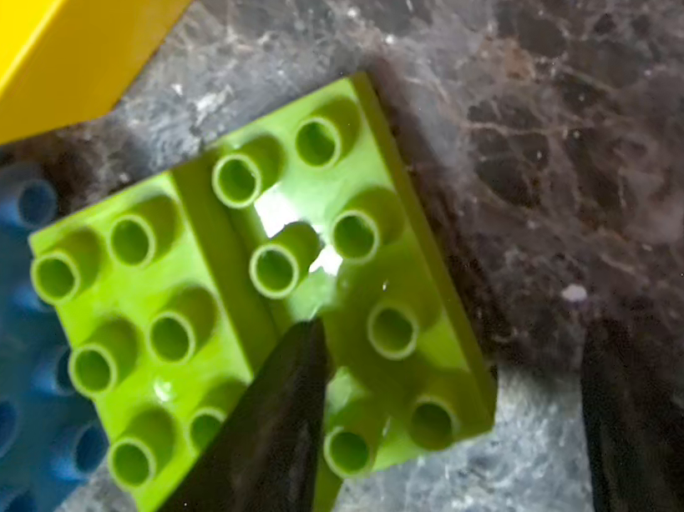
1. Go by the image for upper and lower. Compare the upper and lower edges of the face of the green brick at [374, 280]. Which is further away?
Lower.
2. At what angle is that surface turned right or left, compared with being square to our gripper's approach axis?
9 degrees left.
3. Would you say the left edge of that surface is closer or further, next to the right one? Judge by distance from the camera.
Further.
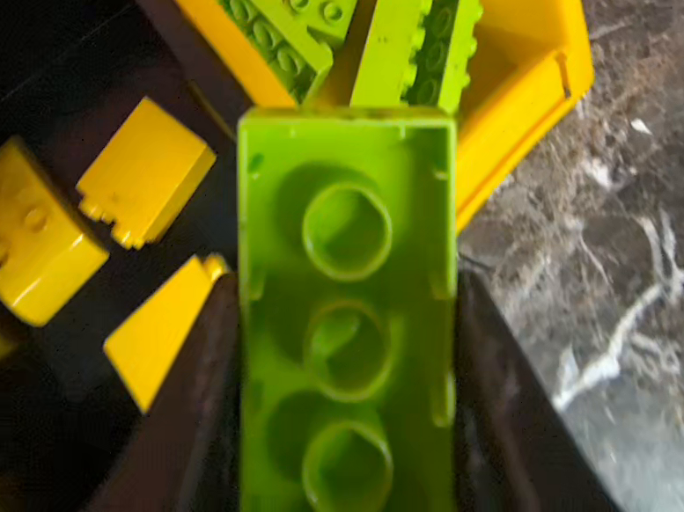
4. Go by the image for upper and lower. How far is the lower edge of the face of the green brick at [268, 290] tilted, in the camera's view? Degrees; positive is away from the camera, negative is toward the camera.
19
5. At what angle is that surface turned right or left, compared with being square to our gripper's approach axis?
2 degrees left.
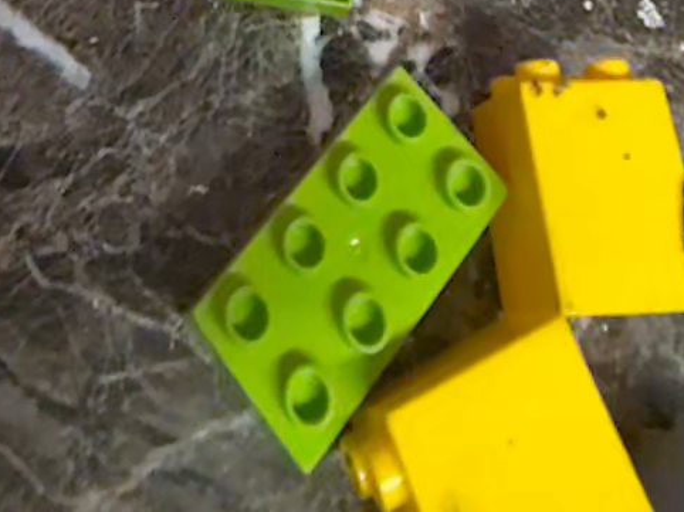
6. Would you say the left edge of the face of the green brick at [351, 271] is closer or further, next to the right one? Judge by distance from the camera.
Closer.
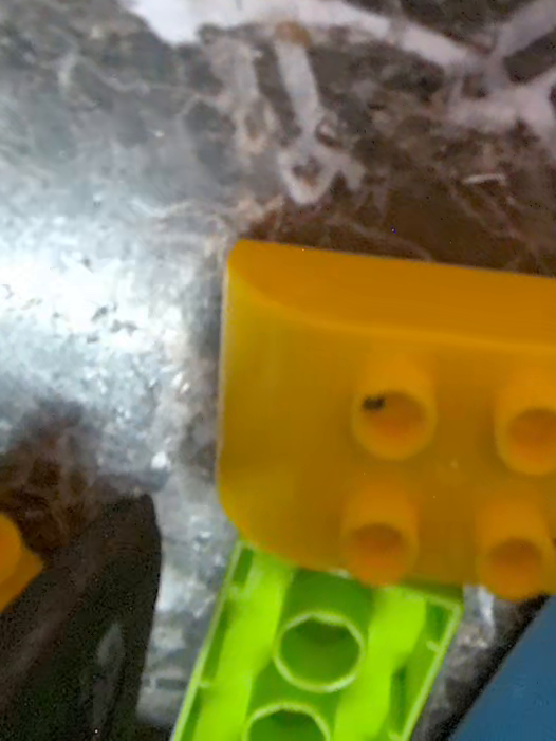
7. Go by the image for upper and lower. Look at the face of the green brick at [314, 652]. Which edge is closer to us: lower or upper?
Upper.
